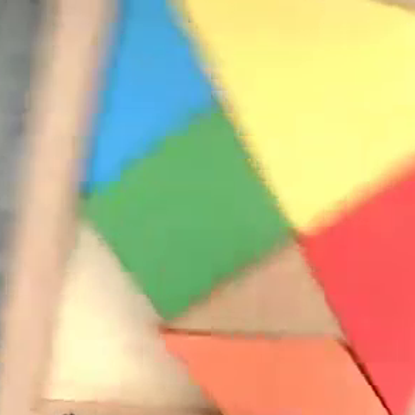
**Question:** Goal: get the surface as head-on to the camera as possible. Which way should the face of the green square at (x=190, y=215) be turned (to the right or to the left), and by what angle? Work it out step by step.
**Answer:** Normal (right, down, forward): (0.33, 0.21, -0.92)
Result: turn it 18° left

